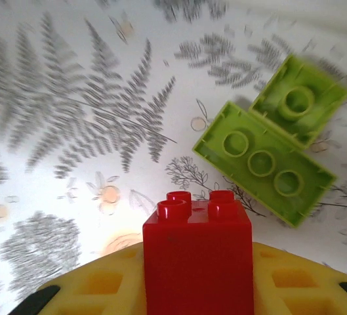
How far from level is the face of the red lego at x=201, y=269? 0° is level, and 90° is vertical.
8°.
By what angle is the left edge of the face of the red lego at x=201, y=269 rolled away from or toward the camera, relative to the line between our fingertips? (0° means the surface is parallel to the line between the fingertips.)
3° away from the camera.
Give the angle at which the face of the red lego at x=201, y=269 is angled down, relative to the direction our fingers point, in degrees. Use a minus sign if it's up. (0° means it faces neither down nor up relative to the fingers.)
-22
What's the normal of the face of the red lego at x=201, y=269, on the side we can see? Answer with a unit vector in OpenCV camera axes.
[-0.14, 0.06, -0.99]
